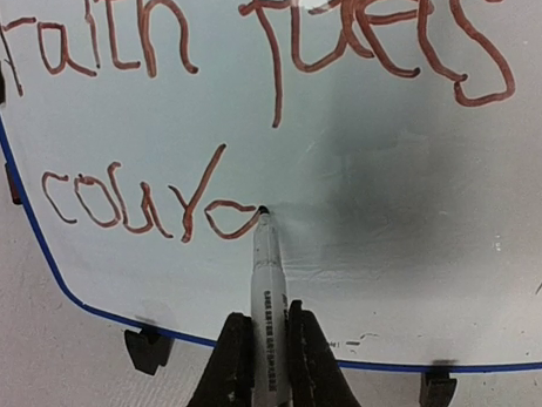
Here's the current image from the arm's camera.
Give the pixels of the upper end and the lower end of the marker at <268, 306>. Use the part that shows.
<265, 206> and <271, 406>
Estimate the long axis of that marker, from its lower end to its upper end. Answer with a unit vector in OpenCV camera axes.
[-0.03, -0.54, 0.84]
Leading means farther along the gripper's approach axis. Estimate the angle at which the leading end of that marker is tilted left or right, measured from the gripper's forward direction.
1° left
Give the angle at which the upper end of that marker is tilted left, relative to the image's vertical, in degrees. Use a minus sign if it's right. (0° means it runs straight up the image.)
2
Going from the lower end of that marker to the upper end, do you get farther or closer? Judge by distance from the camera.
farther
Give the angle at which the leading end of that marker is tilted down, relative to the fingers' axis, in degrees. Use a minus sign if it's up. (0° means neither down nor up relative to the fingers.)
5
